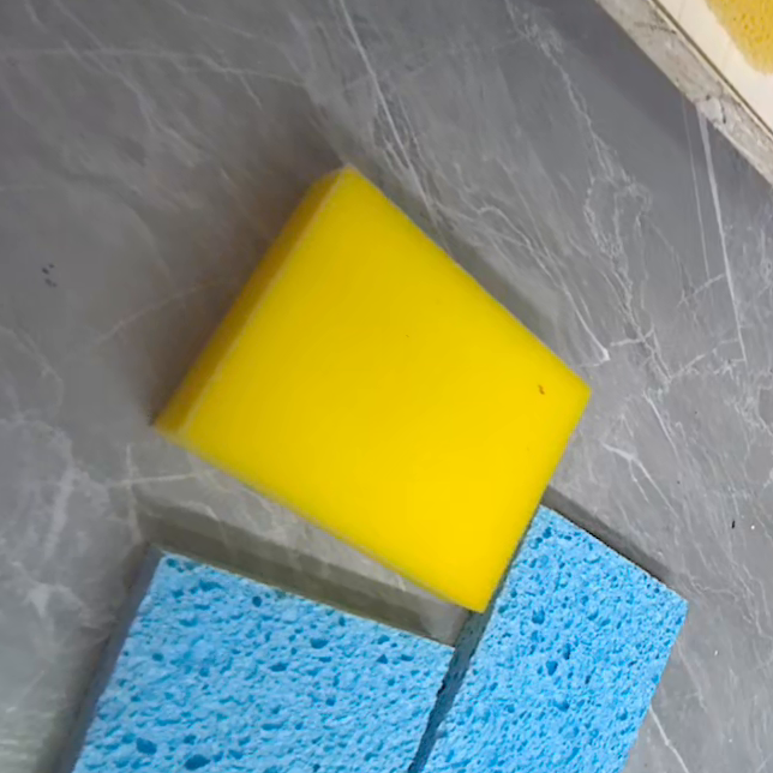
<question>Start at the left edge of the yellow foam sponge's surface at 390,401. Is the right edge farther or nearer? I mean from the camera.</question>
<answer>Farther</answer>
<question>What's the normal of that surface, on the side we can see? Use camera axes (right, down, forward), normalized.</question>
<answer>x=0.39, y=-0.01, z=-0.92</answer>
